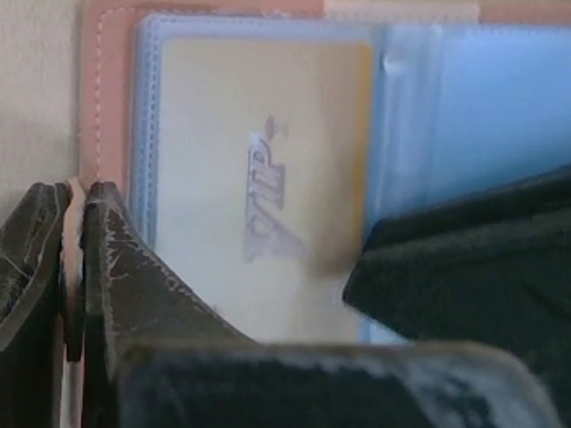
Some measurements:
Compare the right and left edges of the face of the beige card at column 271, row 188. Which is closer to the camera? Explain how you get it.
Normal (right, down, forward): [0.49, 0.20, -0.85]
Result: Left.
